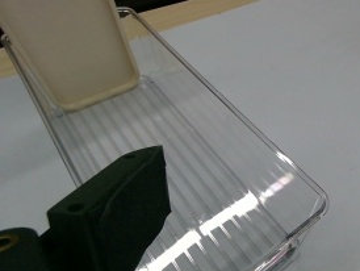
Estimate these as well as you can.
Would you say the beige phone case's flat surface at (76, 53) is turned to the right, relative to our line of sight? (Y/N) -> Y
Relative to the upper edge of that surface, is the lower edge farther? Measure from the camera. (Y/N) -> Y
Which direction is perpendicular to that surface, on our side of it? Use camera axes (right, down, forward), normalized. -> x=0.47, y=0.52, z=-0.72
